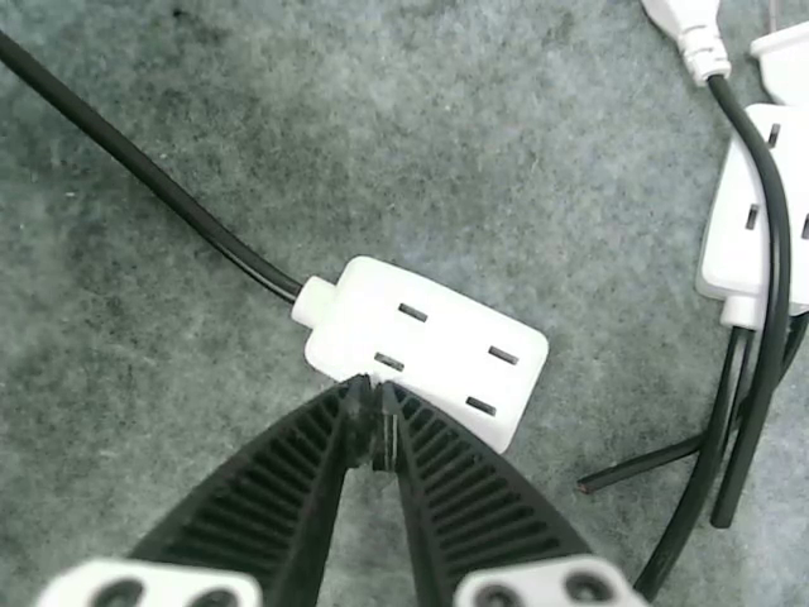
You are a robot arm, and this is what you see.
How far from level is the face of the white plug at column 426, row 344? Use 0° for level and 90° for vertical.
9 degrees

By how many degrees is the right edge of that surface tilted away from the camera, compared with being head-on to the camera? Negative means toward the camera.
3

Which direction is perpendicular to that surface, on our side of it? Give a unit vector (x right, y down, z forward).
(0.01, -0.08, -1.00)

